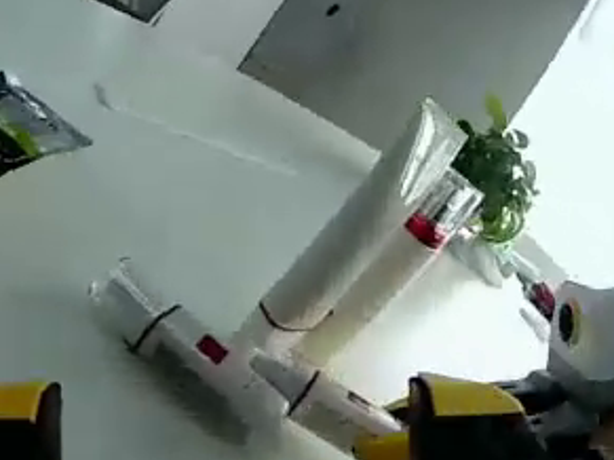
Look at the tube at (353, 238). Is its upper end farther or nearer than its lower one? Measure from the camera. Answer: Nearer
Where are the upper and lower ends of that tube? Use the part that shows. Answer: (451, 116) and (247, 354)
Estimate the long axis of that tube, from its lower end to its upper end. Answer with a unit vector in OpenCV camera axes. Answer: [0.61, -0.73, -0.30]
